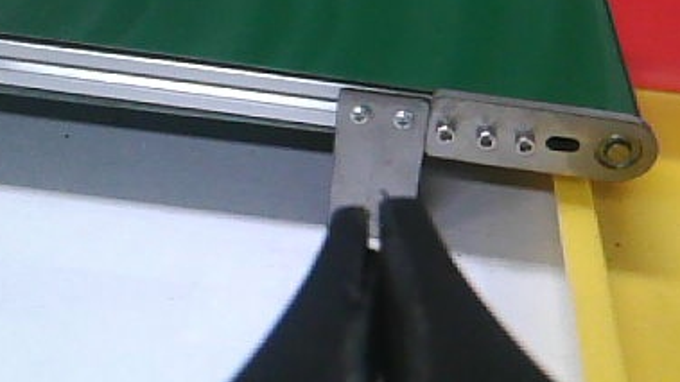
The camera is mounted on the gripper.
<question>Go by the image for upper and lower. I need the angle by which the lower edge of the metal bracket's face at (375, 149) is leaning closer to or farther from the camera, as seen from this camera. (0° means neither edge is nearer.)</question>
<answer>37 degrees farther from the camera</answer>
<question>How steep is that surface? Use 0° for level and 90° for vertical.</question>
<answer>88 degrees</answer>
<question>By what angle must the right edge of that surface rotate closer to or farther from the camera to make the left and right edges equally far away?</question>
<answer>turn it 6 degrees farther from the camera</answer>
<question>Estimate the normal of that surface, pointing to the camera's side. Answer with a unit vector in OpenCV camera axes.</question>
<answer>x=-0.12, y=0.63, z=-0.77</answer>
